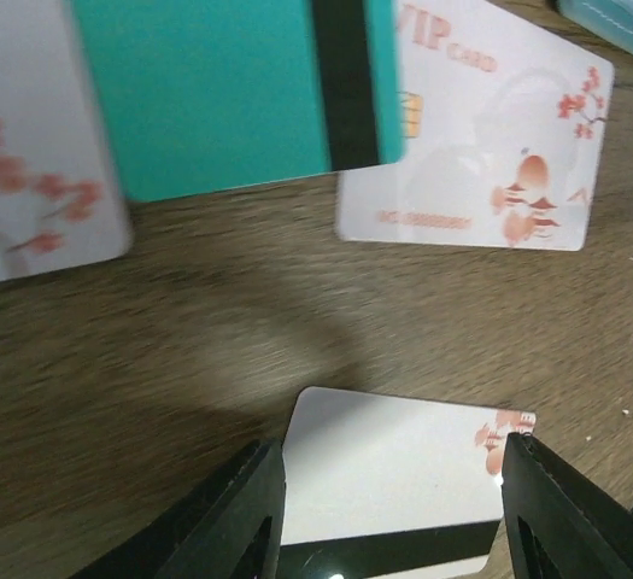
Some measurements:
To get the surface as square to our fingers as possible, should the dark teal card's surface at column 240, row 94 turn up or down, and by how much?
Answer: Turn it 9° down.
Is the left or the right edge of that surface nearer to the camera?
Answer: The left edge.
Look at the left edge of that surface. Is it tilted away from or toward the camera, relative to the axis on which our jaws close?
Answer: Toward the camera.
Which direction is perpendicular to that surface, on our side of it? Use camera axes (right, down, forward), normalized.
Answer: x=0.44, y=0.22, z=-0.87
